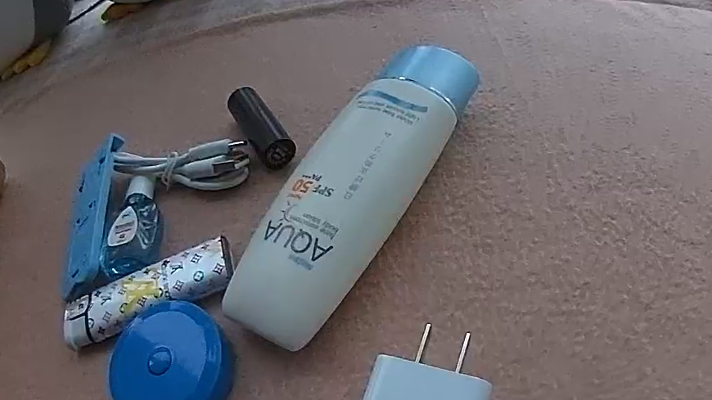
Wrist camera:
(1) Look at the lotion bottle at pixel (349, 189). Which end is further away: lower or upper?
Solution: upper
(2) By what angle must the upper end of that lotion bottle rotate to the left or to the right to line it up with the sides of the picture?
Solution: turn it left by 34 degrees
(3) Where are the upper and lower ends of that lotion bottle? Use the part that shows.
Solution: (450, 48) and (257, 336)
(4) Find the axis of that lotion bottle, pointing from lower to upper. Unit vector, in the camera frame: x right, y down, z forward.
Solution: (0.49, -0.76, 0.42)
